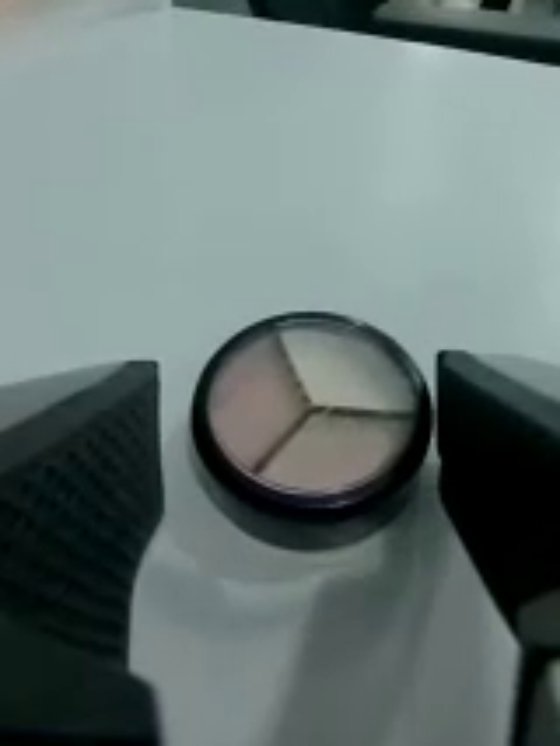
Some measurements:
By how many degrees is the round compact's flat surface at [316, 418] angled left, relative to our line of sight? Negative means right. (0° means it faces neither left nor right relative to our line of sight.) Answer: -3
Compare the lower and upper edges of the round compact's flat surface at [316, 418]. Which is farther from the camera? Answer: upper
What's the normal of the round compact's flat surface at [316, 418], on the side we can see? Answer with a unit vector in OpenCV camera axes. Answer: (-0.01, -0.55, -0.83)
